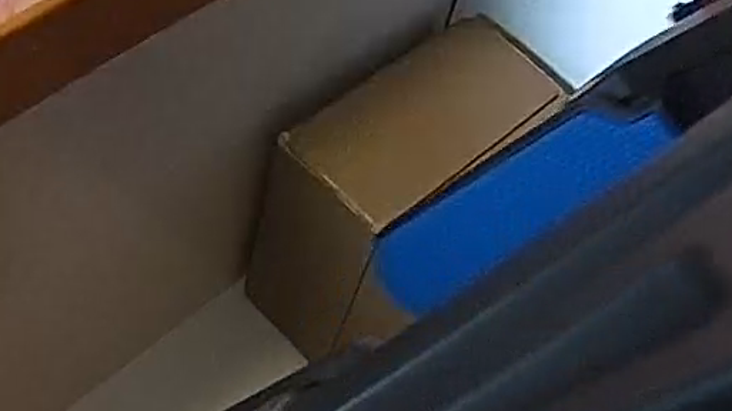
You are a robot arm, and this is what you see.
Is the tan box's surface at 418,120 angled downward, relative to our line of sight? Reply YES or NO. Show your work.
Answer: Normal (right, down, forward): (0.20, -0.55, -0.81)
Result: NO
